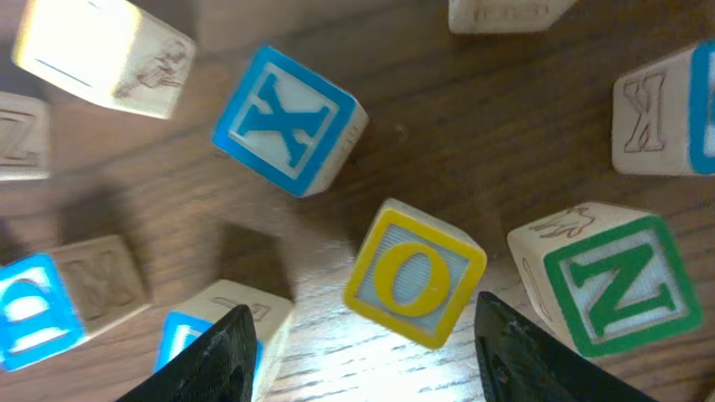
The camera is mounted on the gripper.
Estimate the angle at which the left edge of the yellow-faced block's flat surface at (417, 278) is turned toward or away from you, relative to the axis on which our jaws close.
7° away
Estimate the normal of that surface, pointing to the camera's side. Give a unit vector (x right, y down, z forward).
[-0.12, 0.05, -0.99]
